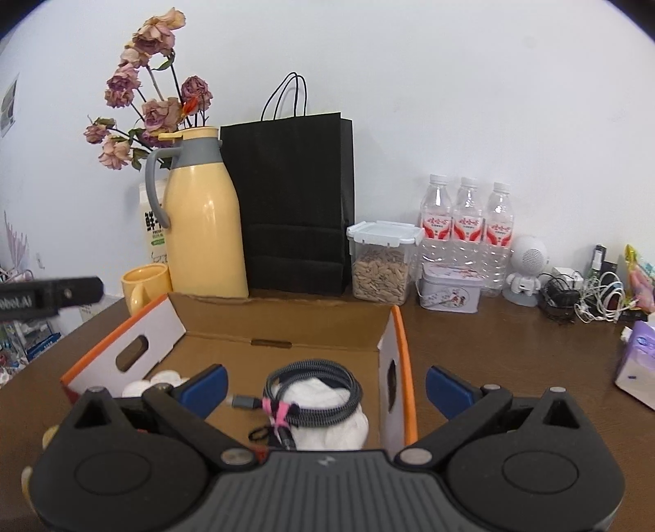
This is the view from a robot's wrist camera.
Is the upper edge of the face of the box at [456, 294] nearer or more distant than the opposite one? nearer
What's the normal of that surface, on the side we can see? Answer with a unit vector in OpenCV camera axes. x=-0.15, y=0.27, z=-0.95
